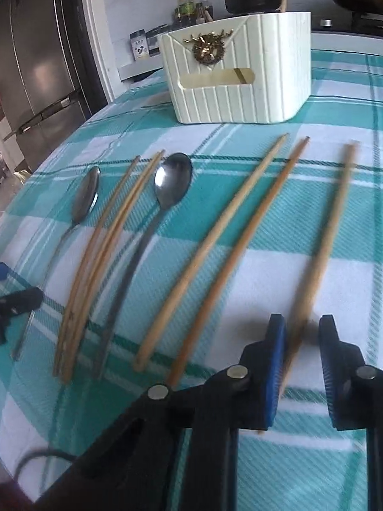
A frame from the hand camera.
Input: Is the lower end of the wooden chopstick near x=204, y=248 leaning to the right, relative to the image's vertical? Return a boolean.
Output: False
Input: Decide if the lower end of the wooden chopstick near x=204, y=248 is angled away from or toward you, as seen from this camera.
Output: Toward me.
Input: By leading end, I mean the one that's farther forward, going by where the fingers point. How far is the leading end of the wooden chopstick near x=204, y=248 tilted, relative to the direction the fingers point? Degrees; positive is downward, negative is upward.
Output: -40
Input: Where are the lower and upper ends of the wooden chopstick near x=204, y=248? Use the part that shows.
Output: x=136, y=371 and x=288, y=134
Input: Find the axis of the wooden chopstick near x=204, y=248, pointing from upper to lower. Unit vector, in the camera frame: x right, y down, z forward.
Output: (-0.52, 0.78, -0.36)
